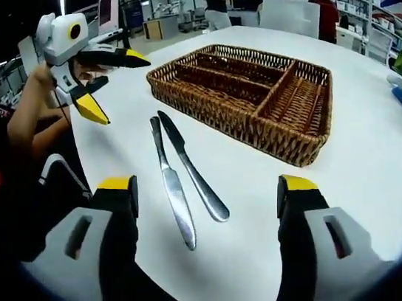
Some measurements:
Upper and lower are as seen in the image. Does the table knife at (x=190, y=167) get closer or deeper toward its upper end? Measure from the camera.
deeper
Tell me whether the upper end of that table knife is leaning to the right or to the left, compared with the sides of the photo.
left
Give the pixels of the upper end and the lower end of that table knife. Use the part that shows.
(x=161, y=109) and (x=224, y=221)
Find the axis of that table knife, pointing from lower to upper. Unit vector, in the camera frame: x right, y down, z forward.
x=-0.44, y=-0.67, z=0.59
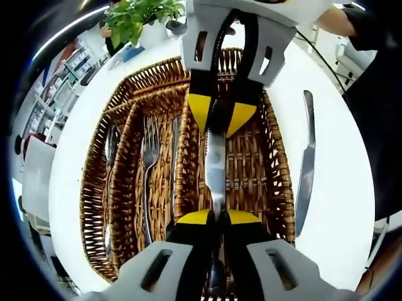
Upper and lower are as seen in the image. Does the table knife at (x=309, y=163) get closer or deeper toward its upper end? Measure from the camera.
deeper
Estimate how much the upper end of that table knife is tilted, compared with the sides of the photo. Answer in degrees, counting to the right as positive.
6
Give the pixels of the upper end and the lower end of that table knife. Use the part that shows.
(x=308, y=90) and (x=292, y=235)
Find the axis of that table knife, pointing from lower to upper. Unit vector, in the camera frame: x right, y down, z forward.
x=0.39, y=-0.88, z=0.28
